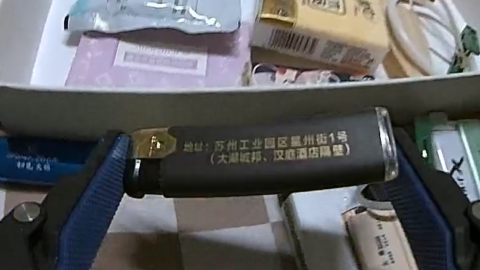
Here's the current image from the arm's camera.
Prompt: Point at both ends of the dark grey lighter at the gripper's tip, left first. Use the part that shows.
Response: (123, 173) and (395, 137)

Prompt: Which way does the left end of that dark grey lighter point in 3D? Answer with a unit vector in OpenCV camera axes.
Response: (-0.99, 0.13, 0.11)

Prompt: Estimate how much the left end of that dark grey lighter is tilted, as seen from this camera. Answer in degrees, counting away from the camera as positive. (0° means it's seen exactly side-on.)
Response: 5

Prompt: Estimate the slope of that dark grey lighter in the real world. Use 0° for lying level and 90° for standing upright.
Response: 17 degrees

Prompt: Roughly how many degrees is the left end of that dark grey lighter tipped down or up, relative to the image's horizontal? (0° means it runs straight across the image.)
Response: 7 degrees down

